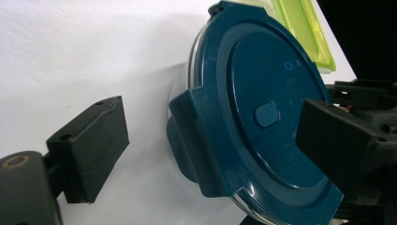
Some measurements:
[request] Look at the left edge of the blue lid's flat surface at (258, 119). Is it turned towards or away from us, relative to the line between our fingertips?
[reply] towards
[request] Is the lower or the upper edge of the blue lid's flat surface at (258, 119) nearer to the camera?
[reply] lower
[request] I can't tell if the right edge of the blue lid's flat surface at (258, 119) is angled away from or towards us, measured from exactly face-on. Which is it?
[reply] away
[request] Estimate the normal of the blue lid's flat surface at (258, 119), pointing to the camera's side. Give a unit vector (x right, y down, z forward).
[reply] (0.57, -0.29, -0.77)
